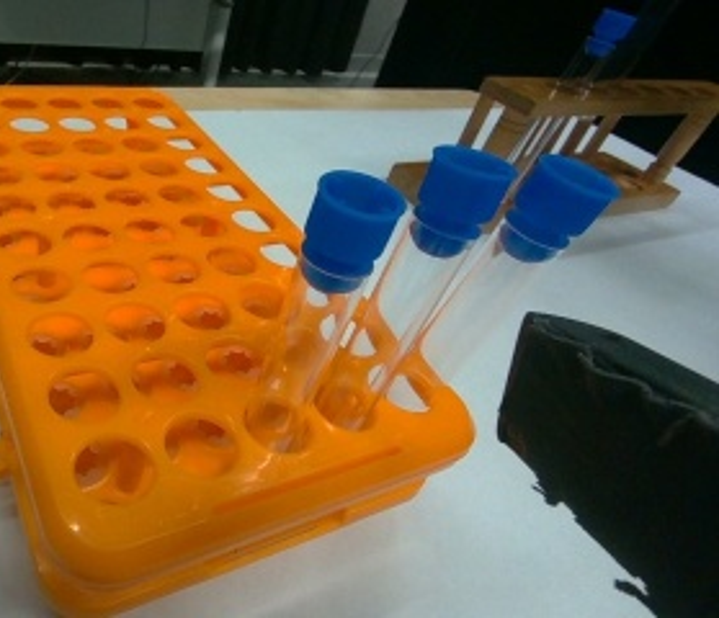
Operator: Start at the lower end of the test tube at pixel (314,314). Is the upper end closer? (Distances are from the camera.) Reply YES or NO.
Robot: YES
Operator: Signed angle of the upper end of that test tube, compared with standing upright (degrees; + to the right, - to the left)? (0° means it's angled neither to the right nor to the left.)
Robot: -2
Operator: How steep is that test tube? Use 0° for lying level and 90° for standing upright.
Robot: 81 deg
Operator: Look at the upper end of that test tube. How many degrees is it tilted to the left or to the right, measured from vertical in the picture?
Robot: To the right by 21 deg
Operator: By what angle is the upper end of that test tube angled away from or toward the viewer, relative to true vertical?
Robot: Toward the viewer by 8 deg
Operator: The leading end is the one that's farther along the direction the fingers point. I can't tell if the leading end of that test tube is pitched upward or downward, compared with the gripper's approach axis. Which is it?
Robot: Downward
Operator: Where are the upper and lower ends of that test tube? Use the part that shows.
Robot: (368,176) and (263,446)
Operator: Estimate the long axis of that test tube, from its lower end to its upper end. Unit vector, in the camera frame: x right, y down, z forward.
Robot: [0.30, -0.67, -0.68]
